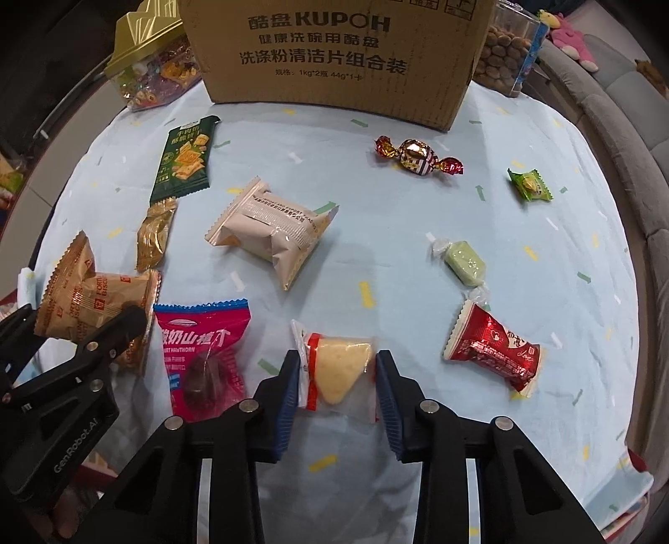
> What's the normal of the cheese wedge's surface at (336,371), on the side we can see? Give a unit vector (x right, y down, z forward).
(-0.02, -0.24, -0.97)
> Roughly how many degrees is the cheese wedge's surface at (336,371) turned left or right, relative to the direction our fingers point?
0 deg
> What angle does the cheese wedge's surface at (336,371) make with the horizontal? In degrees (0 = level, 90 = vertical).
7 deg
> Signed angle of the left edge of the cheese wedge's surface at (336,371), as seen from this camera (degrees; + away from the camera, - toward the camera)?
1
